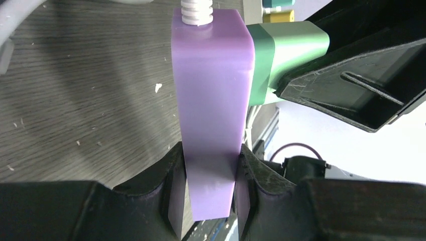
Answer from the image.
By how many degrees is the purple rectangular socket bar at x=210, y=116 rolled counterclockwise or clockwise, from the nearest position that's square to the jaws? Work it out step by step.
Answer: Ends: upper x=211, y=9; lower x=209, y=220
Axis, lower to upper (right, down, forward): x=0.01, y=-0.76, z=-0.65
Fingers: x=0.00, y=-0.76, z=0.65
Result: 1 degree CW
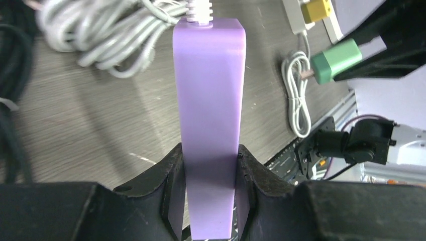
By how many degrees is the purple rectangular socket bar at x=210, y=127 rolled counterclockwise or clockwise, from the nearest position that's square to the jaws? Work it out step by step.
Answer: Ends: upper x=209, y=18; lower x=211, y=239
Axis, lower to upper (right, down, forward): x=0.00, y=-0.86, z=-0.52
Fingers: x=0.00, y=-0.76, z=0.65
Result: 0 degrees
